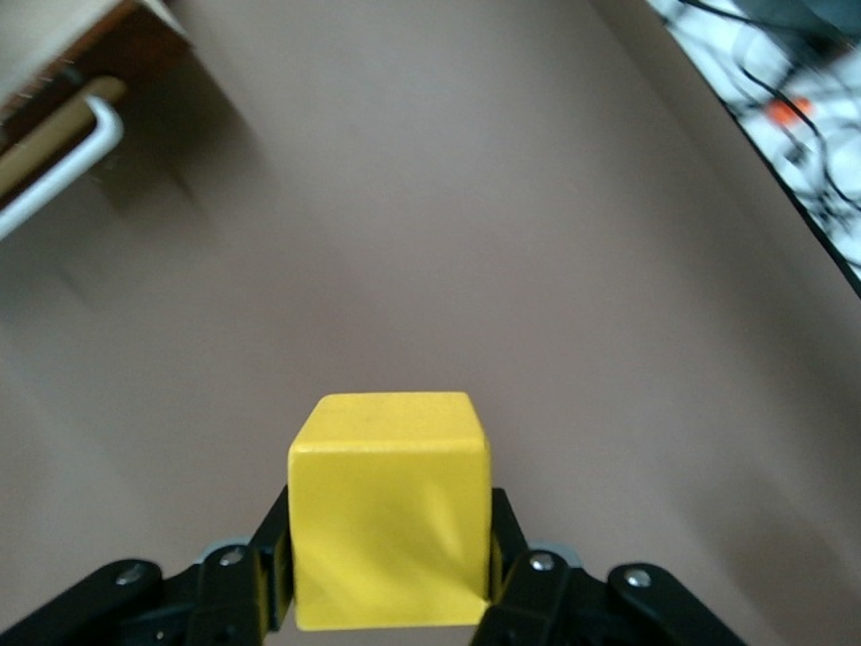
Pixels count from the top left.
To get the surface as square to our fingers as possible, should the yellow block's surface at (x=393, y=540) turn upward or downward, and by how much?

Turn it down by 3 deg.

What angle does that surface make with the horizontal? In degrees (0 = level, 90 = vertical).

6 deg.

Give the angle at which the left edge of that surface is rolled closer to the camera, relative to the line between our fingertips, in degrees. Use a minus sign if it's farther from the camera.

1

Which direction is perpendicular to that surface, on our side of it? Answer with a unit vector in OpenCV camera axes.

x=0.02, y=0.06, z=-1.00

